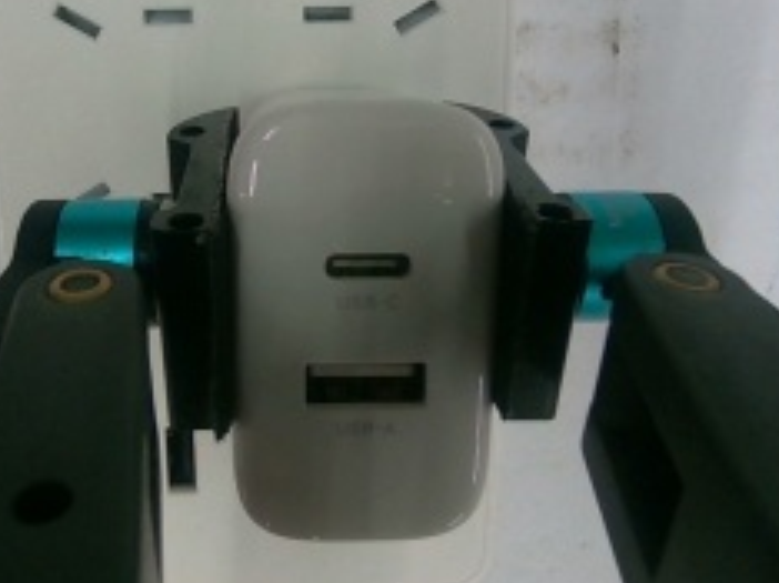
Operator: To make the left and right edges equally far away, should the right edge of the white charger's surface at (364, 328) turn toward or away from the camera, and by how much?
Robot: turn it 5 degrees toward the camera
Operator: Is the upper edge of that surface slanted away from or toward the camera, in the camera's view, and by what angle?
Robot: 20 degrees toward
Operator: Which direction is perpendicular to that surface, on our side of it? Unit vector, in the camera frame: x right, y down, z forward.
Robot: [0.12, 0.29, -0.95]
